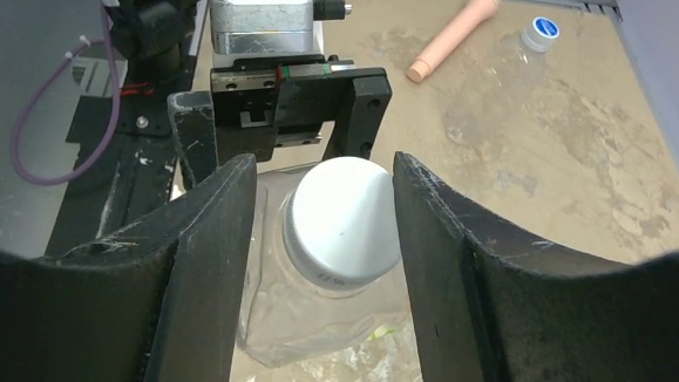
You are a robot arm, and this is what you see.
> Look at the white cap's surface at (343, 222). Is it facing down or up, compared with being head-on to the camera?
Up
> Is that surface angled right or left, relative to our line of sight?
Right
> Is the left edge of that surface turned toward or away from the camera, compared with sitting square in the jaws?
Toward
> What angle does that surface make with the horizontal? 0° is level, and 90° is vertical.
6°
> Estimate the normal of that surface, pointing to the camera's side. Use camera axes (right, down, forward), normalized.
[0.19, -0.29, -0.94]
